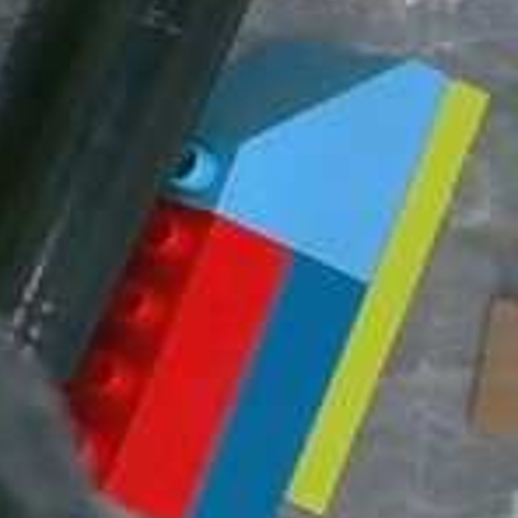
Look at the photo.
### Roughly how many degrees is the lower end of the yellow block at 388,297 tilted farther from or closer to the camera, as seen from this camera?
6 degrees closer to the camera

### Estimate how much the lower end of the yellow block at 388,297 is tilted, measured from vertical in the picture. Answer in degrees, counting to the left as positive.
22

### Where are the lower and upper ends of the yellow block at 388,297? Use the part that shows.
304,506 and 474,86

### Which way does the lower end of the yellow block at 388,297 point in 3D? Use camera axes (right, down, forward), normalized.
(-0.36, 0.93, -0.10)

